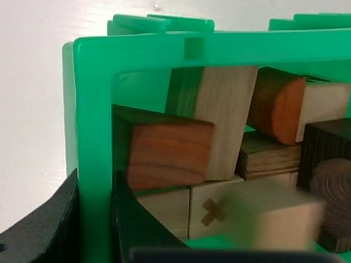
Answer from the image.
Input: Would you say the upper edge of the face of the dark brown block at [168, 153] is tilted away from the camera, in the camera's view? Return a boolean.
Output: False
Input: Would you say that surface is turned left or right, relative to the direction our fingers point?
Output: Right.
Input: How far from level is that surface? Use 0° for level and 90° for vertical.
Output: 22°.
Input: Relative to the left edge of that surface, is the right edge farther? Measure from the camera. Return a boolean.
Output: True
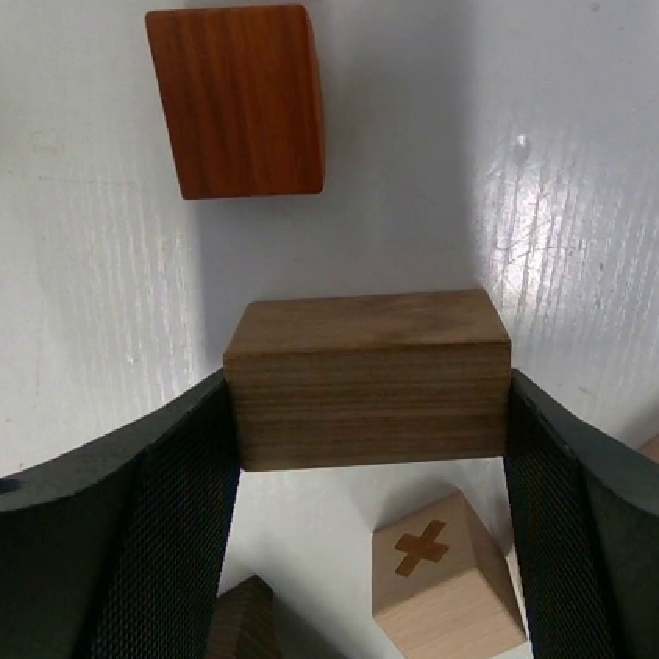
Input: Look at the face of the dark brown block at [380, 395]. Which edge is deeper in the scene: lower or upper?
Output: Lower.
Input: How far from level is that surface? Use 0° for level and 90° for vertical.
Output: 1°.
